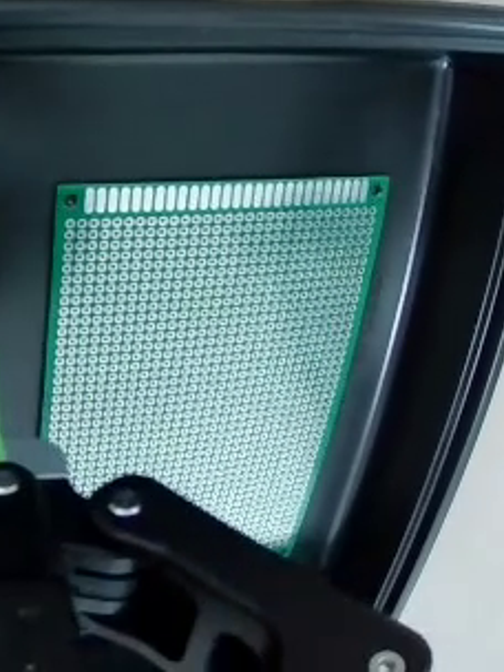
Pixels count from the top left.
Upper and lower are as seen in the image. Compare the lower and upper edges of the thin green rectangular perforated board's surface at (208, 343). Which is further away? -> Lower.
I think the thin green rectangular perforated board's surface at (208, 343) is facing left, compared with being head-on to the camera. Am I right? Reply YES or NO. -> NO
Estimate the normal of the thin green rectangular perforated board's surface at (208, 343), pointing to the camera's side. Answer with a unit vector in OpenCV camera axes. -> (0.40, 0.50, -0.77)
